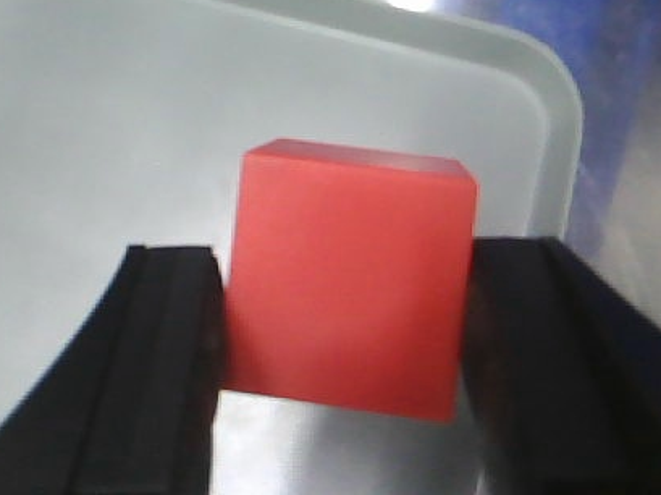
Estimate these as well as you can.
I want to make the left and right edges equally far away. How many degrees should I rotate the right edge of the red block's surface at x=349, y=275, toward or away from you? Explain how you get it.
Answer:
Normal (right, down, forward): [-0.12, 0.24, -0.96]
Result: turn it away from me by 6°
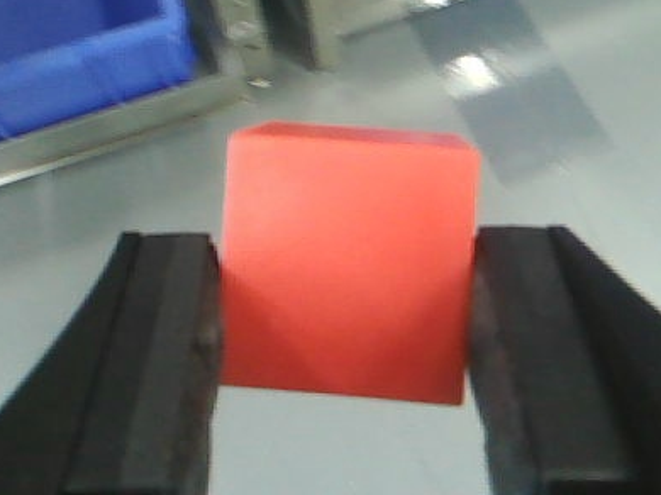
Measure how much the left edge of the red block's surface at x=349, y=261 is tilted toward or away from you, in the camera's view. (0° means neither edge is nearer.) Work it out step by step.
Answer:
Normal (right, down, forward): [-0.04, 0.34, -0.94]
Result: away by 1°
